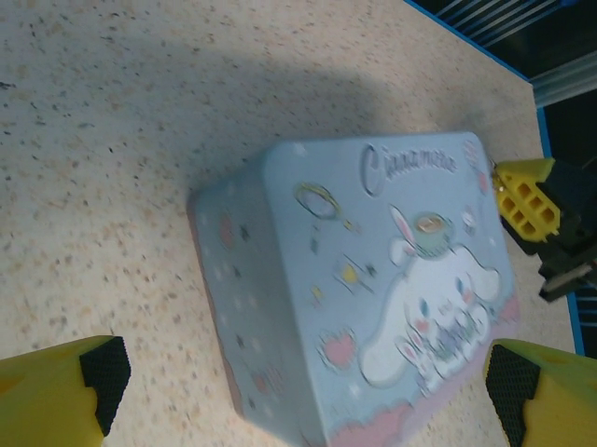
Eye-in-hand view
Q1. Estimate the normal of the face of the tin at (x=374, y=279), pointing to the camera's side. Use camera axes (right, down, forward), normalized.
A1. x=0.61, y=-0.14, z=-0.78

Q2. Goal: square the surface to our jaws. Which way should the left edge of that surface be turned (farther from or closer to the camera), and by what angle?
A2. turn it farther from the camera by 39 degrees

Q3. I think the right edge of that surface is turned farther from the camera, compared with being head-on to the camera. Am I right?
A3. yes

